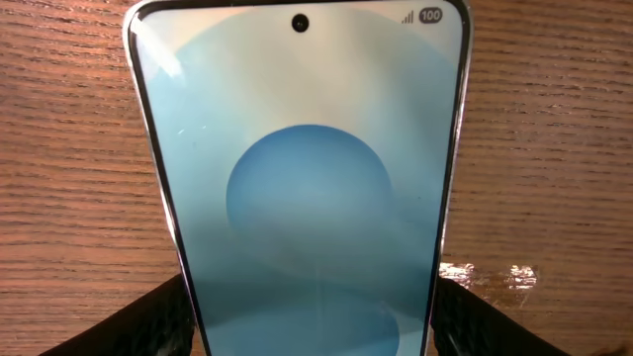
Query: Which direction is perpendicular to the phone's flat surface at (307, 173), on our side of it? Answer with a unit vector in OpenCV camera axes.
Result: (0.07, 0.32, -0.94)
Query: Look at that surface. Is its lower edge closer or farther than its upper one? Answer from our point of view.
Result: farther
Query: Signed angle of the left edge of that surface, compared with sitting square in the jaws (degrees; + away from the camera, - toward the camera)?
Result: -4
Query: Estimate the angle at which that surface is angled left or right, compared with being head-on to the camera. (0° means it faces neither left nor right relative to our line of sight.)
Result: right by 2°
